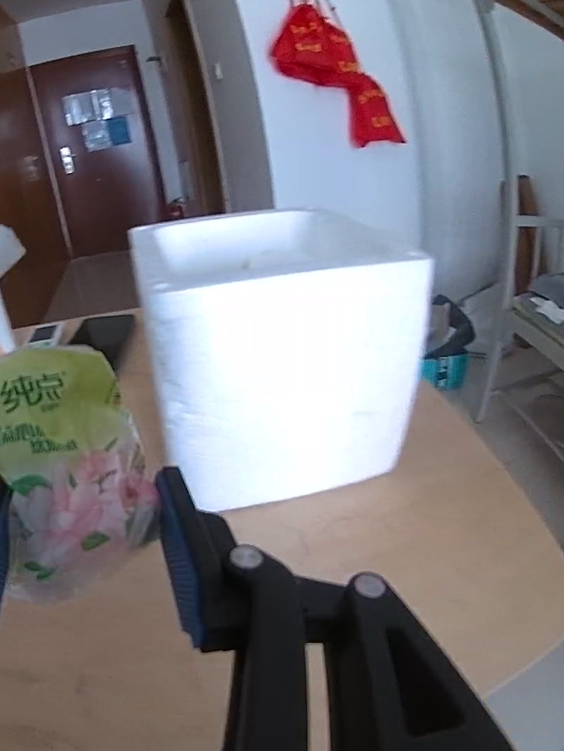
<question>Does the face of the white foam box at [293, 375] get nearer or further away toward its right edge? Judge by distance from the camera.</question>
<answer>Further away.</answer>
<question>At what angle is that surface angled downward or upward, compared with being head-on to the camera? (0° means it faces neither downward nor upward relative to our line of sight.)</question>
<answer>Downward by 32 deg.</answer>
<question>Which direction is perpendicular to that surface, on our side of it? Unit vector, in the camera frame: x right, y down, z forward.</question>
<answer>x=0.32, y=0.50, z=-0.81</answer>
